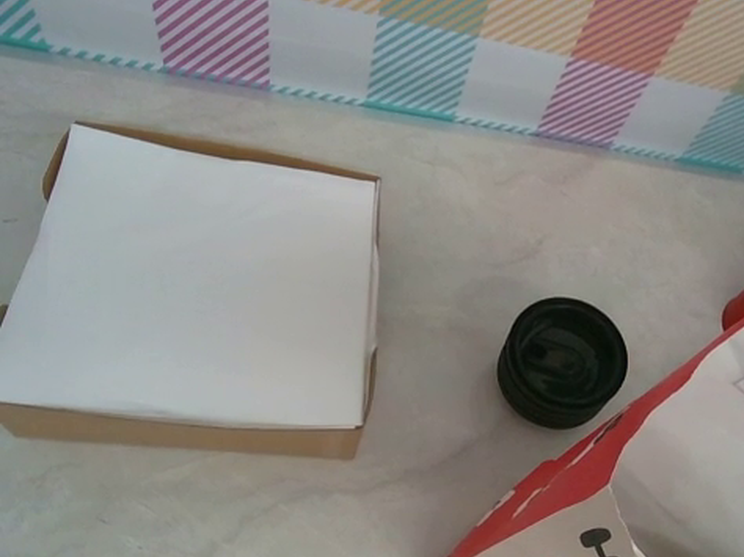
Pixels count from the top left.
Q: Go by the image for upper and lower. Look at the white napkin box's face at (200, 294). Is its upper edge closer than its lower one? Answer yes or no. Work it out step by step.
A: Normal (right, down, forward): (0.14, -0.56, -0.82)
Result: No.
